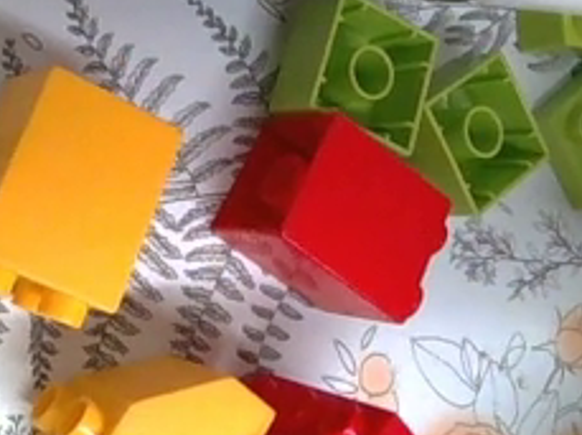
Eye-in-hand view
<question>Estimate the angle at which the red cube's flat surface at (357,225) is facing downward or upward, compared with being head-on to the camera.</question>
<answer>Downward by 1°</answer>
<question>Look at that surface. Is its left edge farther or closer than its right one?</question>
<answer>Closer</answer>
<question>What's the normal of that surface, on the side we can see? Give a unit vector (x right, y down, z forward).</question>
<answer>[0.53, 0.01, -0.85]</answer>
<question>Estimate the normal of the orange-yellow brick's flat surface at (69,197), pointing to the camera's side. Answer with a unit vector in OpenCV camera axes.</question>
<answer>[0.53, 0.02, -0.85]</answer>
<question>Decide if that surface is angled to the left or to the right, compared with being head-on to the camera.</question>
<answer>To the right</answer>
